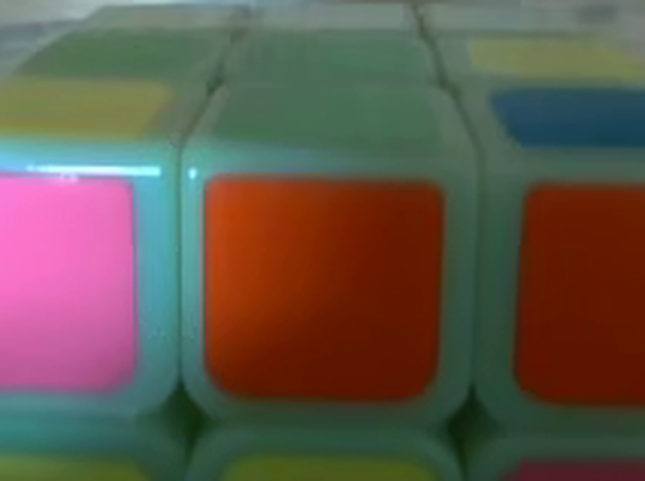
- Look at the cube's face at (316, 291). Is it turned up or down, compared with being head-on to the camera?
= Down
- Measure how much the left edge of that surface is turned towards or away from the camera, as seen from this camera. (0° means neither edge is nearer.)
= 2° away
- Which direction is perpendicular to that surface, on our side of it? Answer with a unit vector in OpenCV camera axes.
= [-0.03, 0.38, -0.93]
